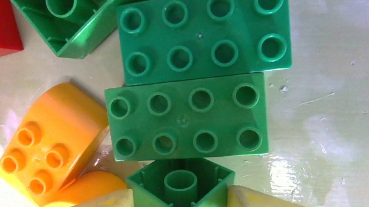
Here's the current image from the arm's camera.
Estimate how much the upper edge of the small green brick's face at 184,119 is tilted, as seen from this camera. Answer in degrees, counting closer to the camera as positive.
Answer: 11
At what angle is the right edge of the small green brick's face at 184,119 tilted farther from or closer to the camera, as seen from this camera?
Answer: closer by 8°
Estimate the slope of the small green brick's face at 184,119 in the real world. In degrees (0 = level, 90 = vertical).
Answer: 1°
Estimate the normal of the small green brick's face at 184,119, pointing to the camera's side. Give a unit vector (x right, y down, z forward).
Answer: x=-0.13, y=0.12, z=-0.98
